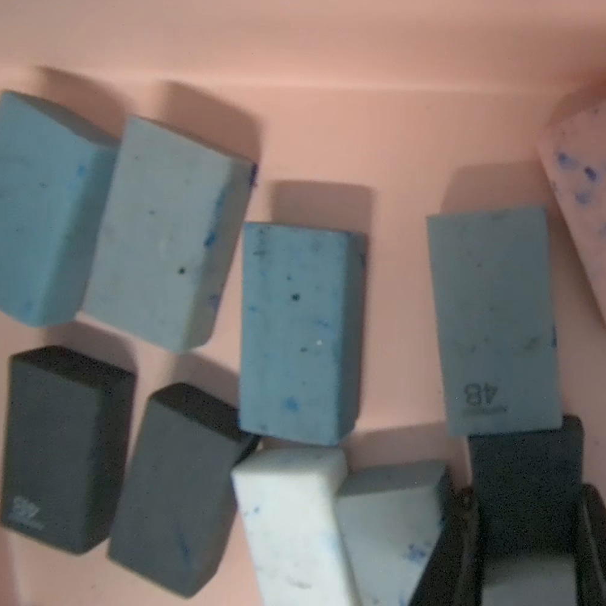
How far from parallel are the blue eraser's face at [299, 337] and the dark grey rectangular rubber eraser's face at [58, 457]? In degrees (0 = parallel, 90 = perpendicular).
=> 7°
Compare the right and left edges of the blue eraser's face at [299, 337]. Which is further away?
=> the left edge
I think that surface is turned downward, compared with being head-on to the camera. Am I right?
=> yep
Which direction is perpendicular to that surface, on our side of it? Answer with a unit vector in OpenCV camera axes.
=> x=-0.61, y=0.17, z=-0.77
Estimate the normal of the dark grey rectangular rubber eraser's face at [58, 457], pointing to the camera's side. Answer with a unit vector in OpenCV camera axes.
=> x=-0.52, y=0.17, z=-0.84
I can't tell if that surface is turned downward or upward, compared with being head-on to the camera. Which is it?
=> downward
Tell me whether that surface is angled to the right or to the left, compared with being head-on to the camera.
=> to the left
